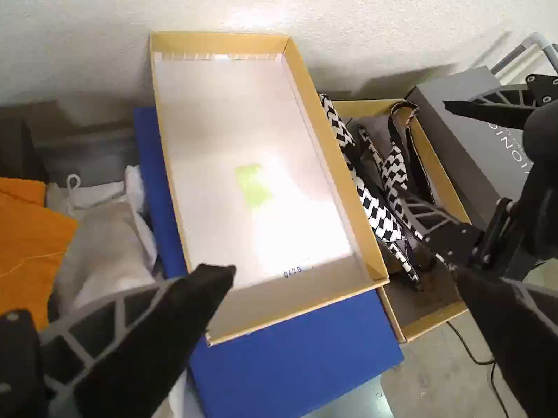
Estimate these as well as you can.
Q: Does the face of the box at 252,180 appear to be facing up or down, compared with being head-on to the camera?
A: up
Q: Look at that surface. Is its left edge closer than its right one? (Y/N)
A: Y
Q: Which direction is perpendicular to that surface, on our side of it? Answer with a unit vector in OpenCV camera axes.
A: (0.20, -0.37, -0.91)
